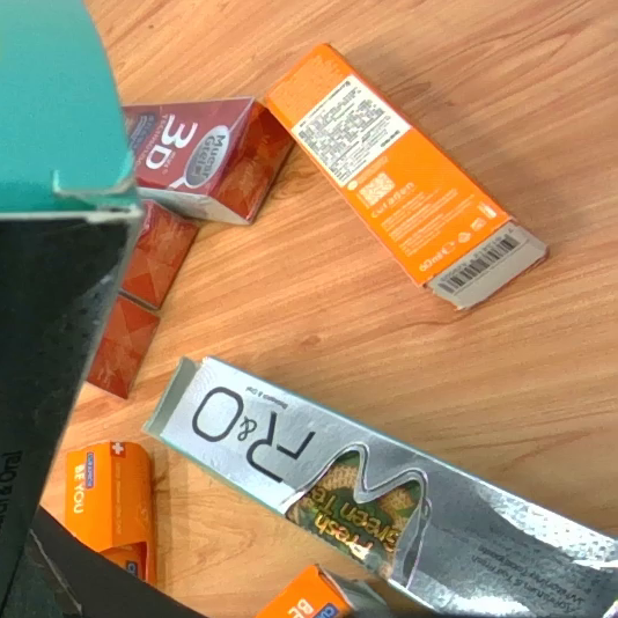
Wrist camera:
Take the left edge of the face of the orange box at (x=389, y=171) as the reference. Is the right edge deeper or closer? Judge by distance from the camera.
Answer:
Closer
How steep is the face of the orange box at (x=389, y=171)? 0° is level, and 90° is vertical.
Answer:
2 degrees
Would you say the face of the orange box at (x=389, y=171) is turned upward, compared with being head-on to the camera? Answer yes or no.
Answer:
Yes
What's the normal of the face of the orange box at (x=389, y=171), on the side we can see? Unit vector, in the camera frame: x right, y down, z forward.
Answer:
[-0.55, -0.37, -0.75]
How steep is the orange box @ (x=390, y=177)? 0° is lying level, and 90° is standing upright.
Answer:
0 degrees
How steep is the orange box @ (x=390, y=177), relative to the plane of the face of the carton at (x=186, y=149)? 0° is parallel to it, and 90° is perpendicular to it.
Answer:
1 degree
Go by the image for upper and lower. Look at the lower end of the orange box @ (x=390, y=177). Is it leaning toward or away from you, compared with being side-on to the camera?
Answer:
Toward
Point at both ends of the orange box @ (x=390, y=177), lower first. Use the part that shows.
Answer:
(x=492, y=294) and (x=293, y=66)
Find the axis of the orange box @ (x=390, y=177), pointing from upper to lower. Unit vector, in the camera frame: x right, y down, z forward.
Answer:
[0.39, 0.69, -0.61]
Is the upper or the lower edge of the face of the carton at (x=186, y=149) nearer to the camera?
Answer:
Lower
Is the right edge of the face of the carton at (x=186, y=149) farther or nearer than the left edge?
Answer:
Nearer
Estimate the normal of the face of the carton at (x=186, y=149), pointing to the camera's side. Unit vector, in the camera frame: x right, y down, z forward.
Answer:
[-0.51, -0.40, -0.76]
